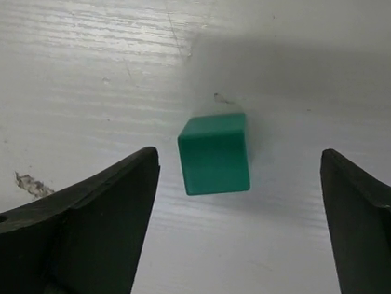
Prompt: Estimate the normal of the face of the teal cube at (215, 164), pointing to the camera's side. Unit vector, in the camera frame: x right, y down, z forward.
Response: x=-0.15, y=0.32, z=-0.94

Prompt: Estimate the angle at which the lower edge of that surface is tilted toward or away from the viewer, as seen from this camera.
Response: 22° away from the viewer

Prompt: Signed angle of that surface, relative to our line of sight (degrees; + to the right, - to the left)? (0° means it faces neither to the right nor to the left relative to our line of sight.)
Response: -6

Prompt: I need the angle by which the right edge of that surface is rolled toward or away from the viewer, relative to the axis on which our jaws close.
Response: 0°

